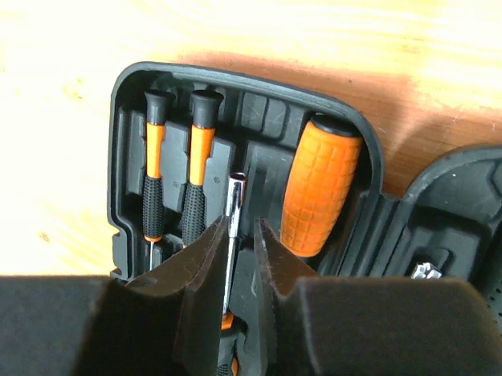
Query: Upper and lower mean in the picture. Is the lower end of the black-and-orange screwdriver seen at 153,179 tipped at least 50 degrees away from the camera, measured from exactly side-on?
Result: No
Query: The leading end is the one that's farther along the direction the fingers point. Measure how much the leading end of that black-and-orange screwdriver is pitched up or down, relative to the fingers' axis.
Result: 67 degrees up
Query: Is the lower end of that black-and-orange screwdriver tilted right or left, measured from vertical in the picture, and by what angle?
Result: 1 degree left
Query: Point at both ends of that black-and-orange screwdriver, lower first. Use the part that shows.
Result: 151,269 and 155,90
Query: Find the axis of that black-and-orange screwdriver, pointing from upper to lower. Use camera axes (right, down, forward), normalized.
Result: x=-0.16, y=0.87, z=0.46
